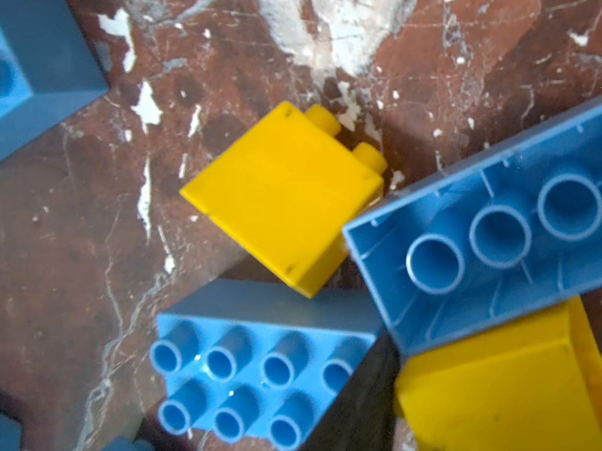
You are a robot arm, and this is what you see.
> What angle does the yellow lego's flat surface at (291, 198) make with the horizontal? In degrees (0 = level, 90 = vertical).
41°
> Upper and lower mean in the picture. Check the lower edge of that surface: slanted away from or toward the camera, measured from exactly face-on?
Toward
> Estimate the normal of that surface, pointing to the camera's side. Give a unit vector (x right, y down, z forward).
[-0.10, -0.16, -0.98]
